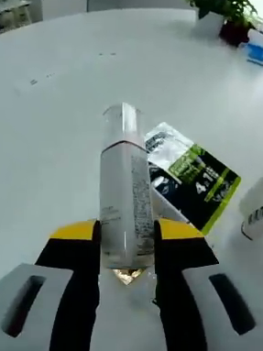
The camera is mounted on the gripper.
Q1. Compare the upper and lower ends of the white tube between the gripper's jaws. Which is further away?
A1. Upper

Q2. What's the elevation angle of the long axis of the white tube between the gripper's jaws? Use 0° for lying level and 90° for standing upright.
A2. 6°

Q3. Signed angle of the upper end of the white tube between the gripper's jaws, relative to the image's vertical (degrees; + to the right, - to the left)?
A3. -1

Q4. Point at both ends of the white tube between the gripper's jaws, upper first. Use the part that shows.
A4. 122,103 and 125,268

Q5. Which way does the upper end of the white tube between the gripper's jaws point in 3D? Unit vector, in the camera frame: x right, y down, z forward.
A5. (-0.04, -0.91, 0.42)

